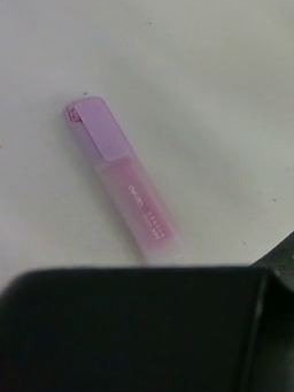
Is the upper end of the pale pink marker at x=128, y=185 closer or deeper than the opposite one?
deeper
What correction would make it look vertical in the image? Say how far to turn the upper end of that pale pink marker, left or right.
turn it right by 30 degrees
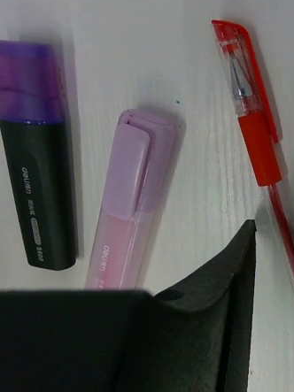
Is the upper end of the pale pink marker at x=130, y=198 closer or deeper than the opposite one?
closer
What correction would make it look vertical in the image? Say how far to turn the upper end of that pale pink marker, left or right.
turn it left by 12 degrees
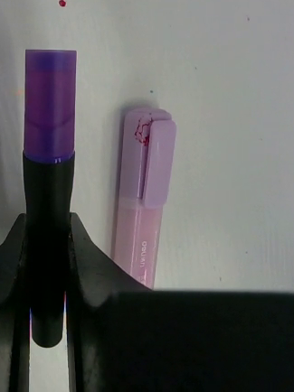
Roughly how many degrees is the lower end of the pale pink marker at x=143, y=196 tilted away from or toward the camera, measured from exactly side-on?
away by 20 degrees
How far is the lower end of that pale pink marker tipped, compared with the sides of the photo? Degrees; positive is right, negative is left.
-8
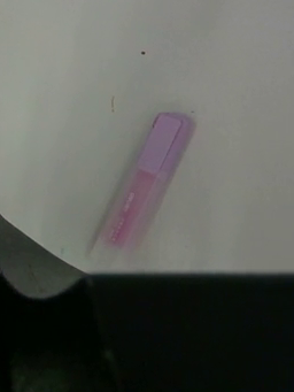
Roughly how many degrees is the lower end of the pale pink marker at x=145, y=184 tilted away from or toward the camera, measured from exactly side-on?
toward by 1 degree
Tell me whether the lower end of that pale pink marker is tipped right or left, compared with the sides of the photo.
left
